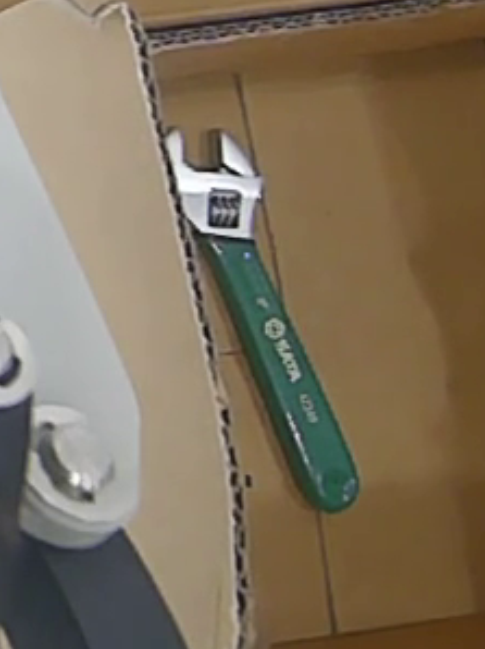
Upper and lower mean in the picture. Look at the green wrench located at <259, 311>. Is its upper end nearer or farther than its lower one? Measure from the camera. Nearer
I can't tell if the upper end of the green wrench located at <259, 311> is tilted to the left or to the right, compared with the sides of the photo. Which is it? Left
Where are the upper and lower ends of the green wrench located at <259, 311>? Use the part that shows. <186, 129> and <333, 512>
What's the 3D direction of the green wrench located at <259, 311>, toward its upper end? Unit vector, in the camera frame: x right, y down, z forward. (-0.27, -0.94, -0.20)
